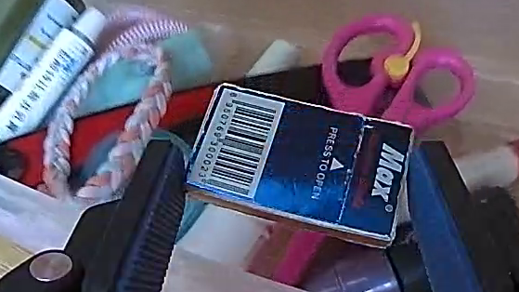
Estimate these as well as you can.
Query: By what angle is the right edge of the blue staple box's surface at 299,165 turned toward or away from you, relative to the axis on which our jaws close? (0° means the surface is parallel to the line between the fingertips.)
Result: toward by 2 deg
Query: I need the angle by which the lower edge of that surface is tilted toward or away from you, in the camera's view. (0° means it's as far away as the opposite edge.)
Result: toward by 20 deg
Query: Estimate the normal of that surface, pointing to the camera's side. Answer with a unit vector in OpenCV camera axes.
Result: x=-0.08, y=-0.37, z=-0.93
